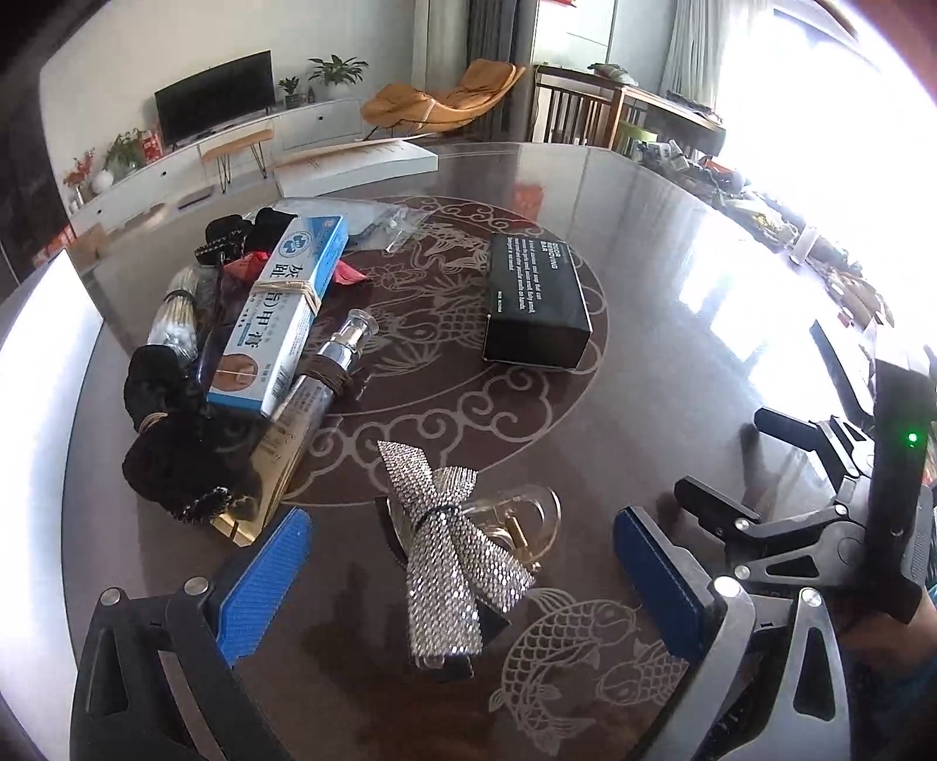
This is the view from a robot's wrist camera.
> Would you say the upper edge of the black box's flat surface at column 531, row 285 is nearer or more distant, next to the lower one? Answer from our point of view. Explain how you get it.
Normal (right, down, forward): (0.07, -0.63, -0.77)
Result: More distant
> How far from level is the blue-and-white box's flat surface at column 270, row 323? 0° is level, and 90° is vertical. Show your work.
Normal (right, down, forward): (0.05, -0.43, -0.90)
Up: (0.07, -0.63, -0.78)
Result: 13°
